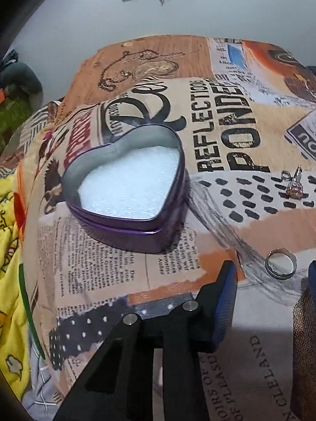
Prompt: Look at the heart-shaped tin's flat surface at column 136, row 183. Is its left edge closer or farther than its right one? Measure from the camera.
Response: Farther

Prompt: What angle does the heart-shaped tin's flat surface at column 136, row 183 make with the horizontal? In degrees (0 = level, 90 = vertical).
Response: 5 deg

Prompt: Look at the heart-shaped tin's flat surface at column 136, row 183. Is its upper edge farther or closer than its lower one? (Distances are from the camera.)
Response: Farther

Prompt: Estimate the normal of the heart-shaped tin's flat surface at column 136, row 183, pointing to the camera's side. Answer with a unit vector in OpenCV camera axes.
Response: x=-0.24, y=-0.59, z=-0.77

